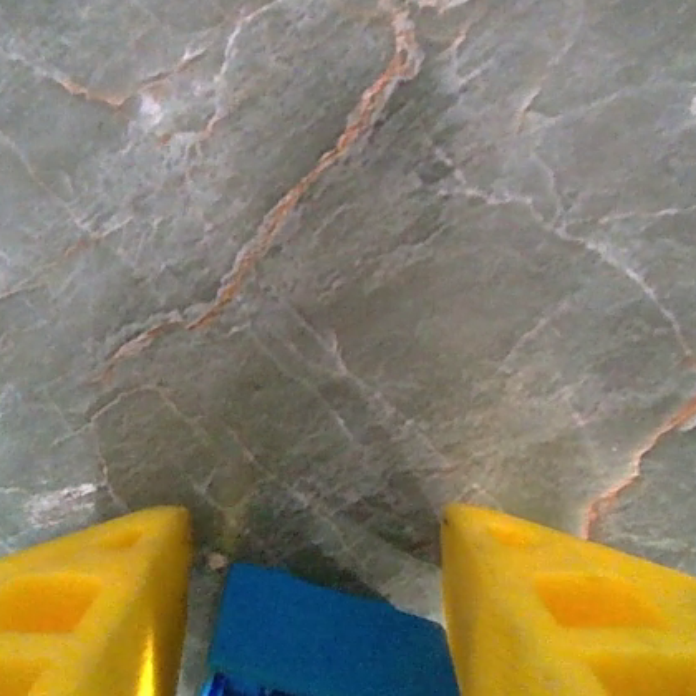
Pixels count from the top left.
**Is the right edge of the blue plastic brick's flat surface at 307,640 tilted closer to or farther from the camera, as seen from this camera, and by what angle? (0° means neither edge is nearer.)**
12° farther from the camera

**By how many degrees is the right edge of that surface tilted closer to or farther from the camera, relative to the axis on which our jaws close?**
10° farther from the camera

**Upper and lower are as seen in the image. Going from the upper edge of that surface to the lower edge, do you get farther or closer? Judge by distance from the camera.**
closer

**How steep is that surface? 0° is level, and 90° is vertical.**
76°

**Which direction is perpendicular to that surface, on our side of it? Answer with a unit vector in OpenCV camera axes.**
(0.19, -0.85, -0.49)

